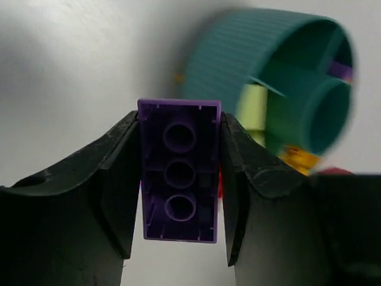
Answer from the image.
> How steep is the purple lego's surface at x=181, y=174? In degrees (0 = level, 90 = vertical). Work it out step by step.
Normal (right, down, forward): [-0.03, 0.26, -0.96]
Up: [0.56, 0.41, -0.72]
Result: 39 degrees
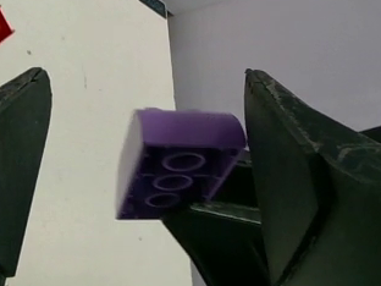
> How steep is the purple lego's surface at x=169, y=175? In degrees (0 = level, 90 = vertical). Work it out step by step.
Normal (right, down, forward): [0.11, 0.87, -0.48]
Up: [0.90, -0.15, -0.42]
Result: 80 degrees
